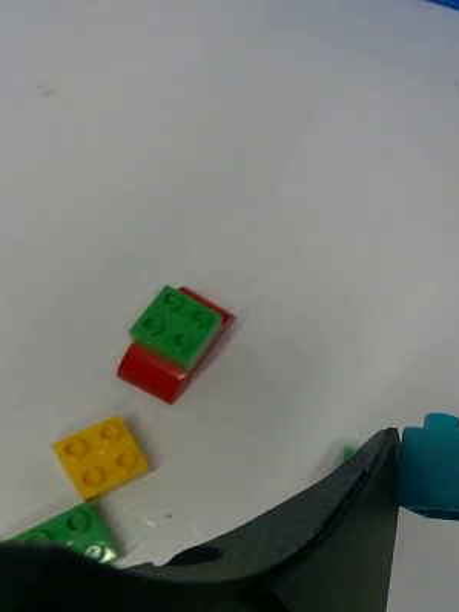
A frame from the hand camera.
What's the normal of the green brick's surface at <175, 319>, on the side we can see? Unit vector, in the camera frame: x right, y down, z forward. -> (0.08, -0.35, -0.93)
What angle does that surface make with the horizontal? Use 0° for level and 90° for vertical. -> 2°
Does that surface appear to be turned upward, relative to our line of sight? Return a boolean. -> True
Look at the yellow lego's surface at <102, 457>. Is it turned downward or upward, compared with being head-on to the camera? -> Up
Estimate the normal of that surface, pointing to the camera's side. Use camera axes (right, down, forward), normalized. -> (0.04, -0.36, -0.93)
